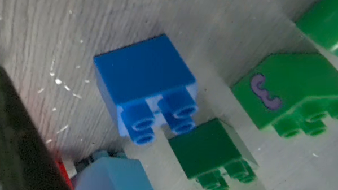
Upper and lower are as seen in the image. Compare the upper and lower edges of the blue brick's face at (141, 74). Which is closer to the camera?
Lower.
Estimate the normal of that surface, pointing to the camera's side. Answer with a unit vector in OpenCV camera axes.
x=0.08, y=-0.34, z=-0.94
